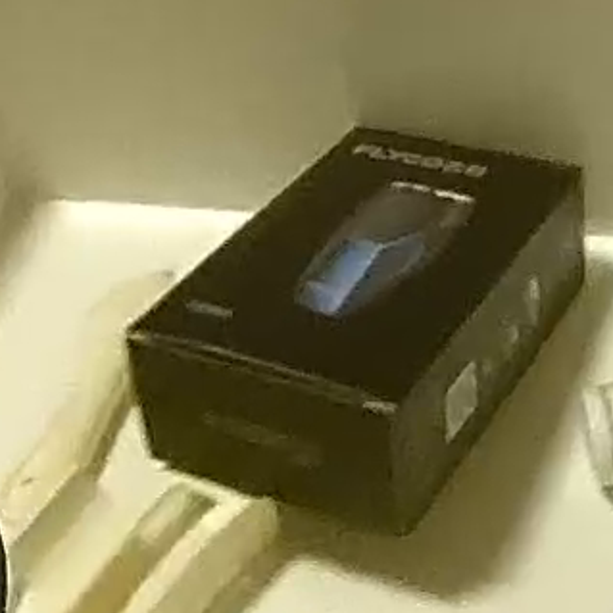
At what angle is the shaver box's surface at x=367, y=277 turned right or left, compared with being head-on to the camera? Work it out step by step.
Normal (right, down, forward): (-0.07, -0.82, -0.57)
Result: Left by 4 degrees.
